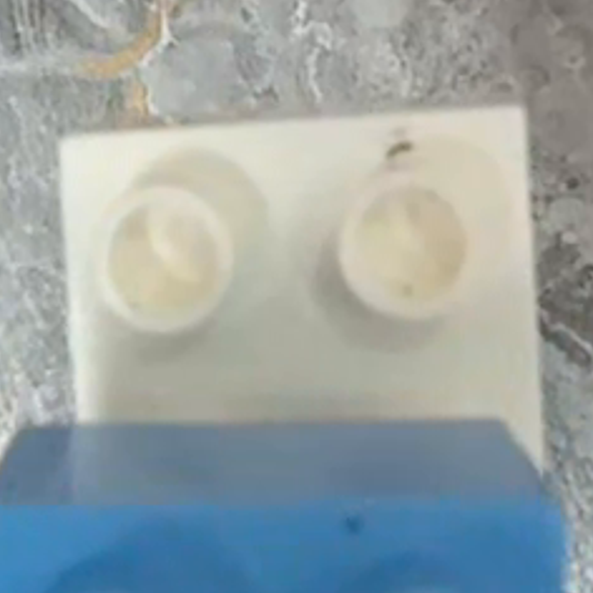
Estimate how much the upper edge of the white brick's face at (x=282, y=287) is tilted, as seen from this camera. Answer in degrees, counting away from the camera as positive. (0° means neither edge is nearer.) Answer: -2
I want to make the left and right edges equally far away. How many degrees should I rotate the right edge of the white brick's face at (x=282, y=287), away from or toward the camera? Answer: Turn it 3 deg toward the camera.
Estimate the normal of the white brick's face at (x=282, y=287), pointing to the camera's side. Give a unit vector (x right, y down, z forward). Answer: x=0.06, y=0.03, z=-1.00
